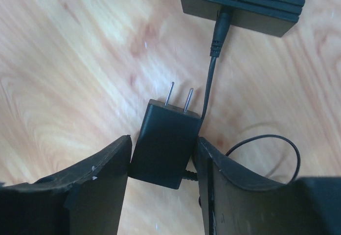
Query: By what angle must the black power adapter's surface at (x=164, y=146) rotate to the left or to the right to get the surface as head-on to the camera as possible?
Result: turn it to the right by 5 deg
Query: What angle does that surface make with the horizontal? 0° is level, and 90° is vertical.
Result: 8 deg
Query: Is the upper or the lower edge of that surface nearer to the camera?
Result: the upper edge
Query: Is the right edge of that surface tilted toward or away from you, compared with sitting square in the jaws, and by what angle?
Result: toward me by 2 deg
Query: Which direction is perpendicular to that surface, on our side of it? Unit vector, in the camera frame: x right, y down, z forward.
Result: (-0.05, 0.13, -0.99)
